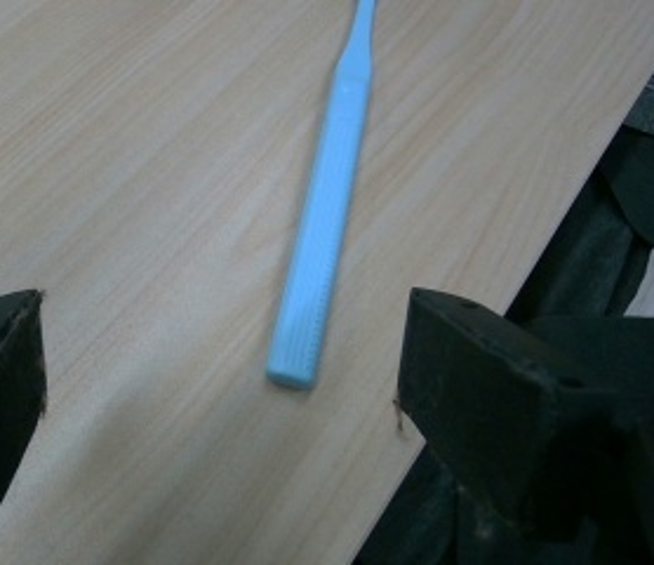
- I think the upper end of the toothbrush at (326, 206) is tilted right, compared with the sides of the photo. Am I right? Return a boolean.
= True
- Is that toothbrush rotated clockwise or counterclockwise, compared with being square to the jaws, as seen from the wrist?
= Clockwise
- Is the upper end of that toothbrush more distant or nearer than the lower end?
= More distant
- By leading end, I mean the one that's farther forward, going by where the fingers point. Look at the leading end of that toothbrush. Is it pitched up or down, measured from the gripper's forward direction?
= Up
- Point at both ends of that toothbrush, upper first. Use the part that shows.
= (369, 0) and (288, 386)
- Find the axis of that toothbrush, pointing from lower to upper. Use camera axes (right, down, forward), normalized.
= [0.17, -0.88, 0.45]
